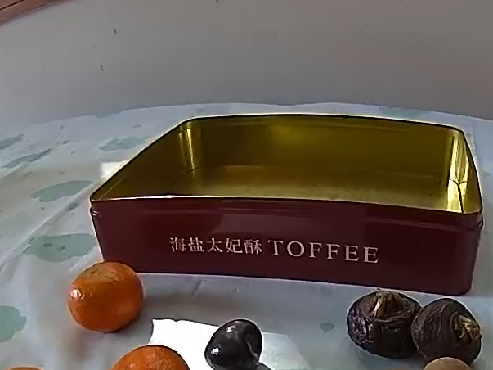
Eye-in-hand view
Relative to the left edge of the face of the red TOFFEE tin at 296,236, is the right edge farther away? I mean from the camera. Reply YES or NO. NO
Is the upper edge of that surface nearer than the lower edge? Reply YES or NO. YES
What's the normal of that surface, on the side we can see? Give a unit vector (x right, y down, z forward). (-0.27, 0.34, -0.90)
